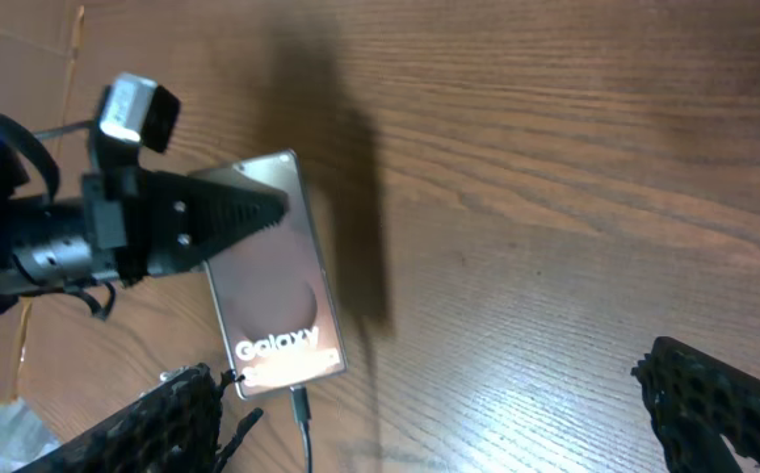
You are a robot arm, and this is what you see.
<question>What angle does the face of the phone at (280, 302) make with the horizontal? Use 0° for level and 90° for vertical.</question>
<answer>37°</answer>
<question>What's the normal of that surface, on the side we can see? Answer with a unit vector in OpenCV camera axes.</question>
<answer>x=0.02, y=0.00, z=-1.00</answer>
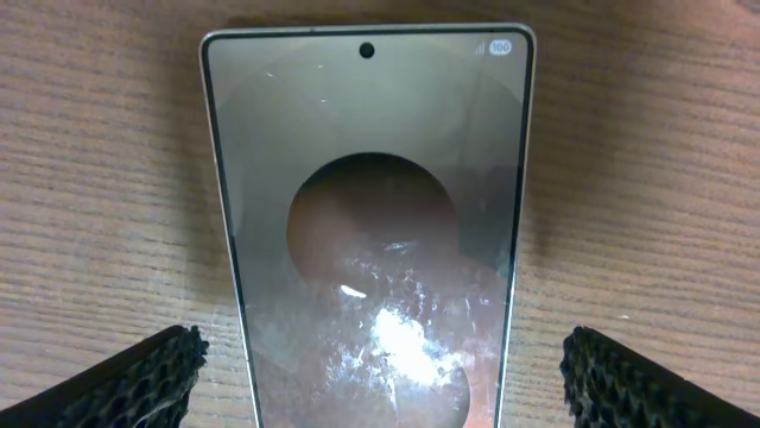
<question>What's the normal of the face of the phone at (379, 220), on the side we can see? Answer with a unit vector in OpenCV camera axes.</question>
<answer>x=0.01, y=0.31, z=-0.95</answer>
